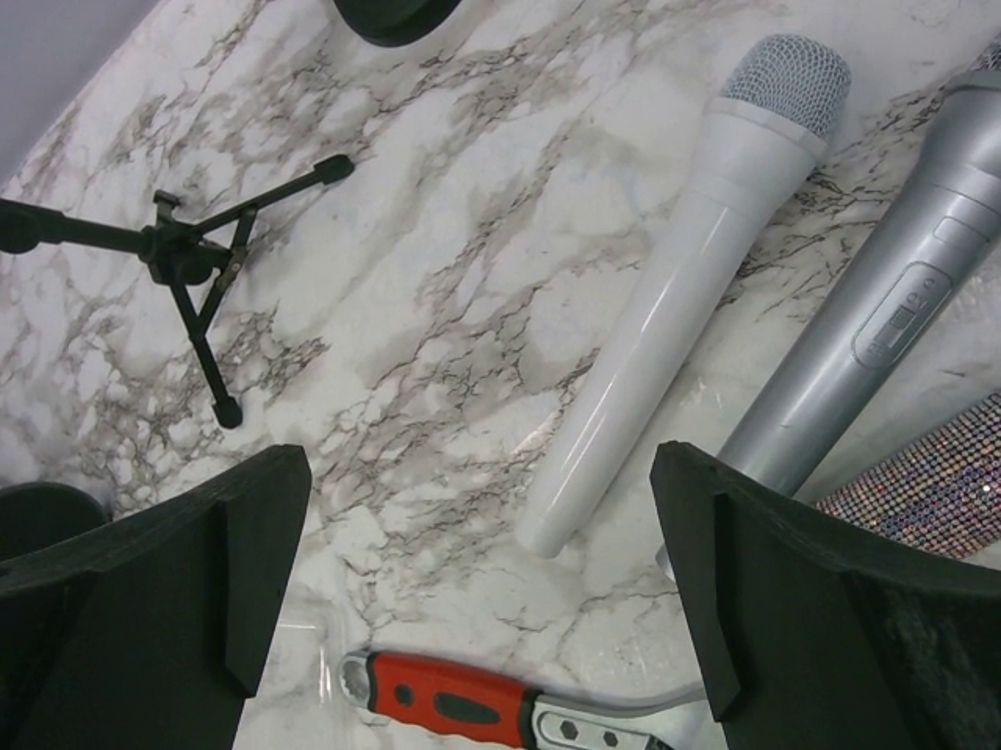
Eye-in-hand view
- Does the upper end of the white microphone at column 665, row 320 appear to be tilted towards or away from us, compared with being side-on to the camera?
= towards
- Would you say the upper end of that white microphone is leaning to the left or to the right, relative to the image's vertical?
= right
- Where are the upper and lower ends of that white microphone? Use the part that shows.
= column 818, row 43 and column 534, row 553
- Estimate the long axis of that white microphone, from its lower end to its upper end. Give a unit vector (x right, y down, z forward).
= [0.40, -0.85, -0.33]
